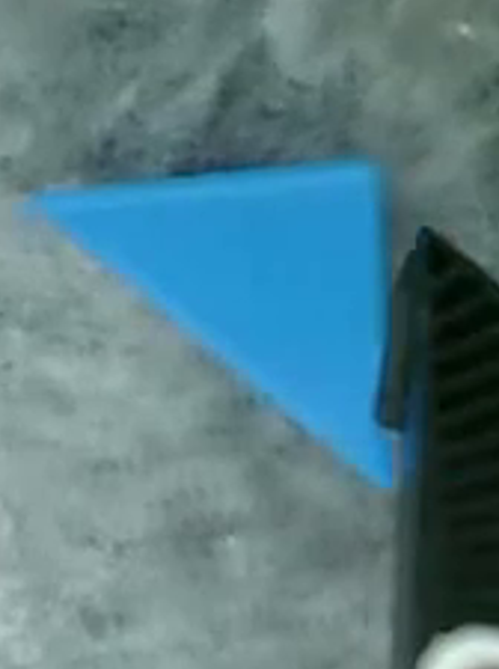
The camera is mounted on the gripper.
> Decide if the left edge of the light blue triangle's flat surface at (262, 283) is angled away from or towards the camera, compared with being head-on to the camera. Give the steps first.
Normal (right, down, forward): (0.15, 0.35, -0.93)
Result: towards the camera
